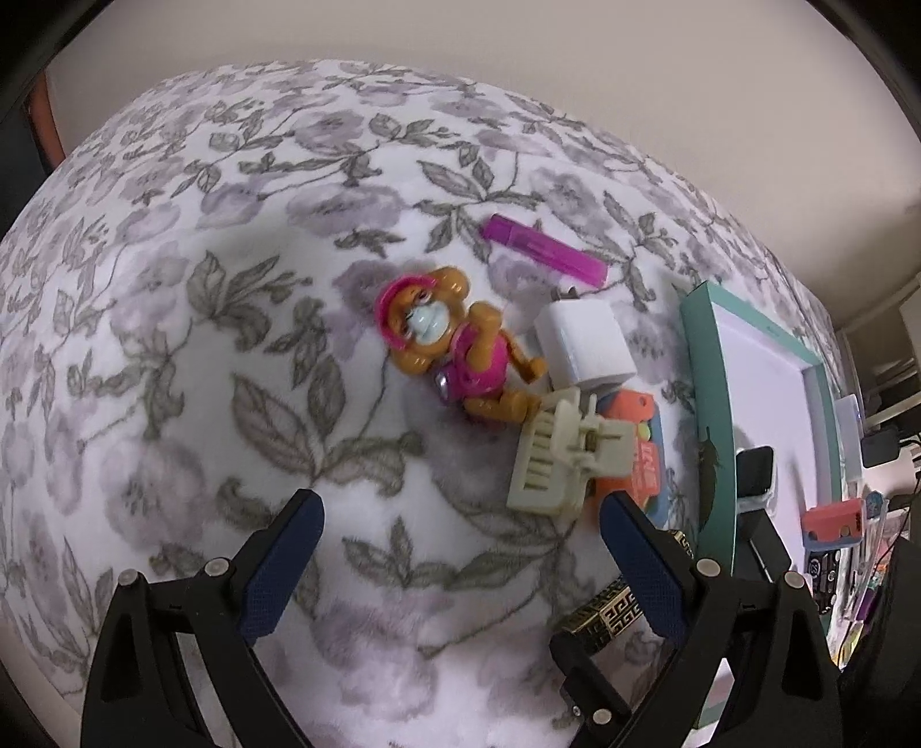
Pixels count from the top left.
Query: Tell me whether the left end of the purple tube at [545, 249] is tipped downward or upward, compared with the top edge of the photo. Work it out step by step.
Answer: Ends: left [483, 223]; right [606, 279]
Result: up
